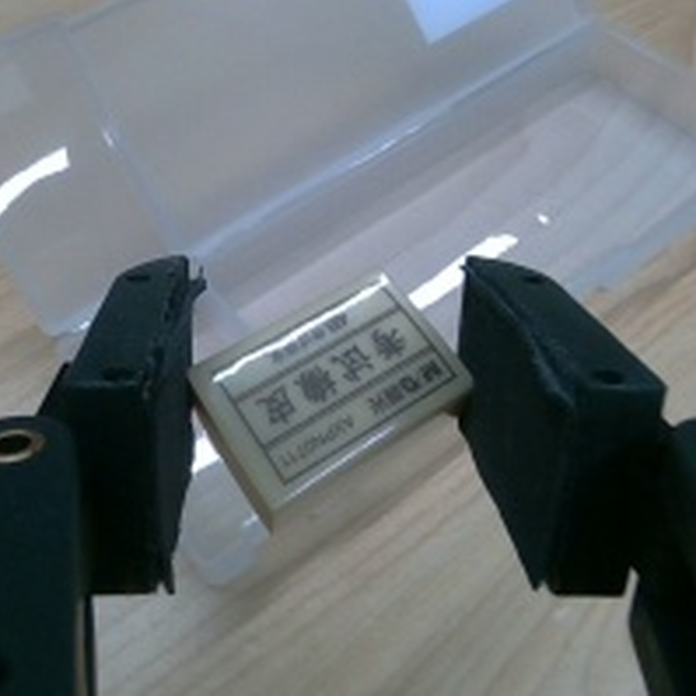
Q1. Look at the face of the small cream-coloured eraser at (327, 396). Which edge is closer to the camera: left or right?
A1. the left edge

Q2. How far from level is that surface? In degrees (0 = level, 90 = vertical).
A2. 8 deg

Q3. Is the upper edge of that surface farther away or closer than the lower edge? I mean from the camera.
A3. farther away

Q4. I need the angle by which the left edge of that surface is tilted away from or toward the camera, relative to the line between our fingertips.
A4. toward the camera by 2 deg

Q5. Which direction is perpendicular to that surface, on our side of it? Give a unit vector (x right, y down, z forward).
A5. (0.15, -0.40, -0.90)

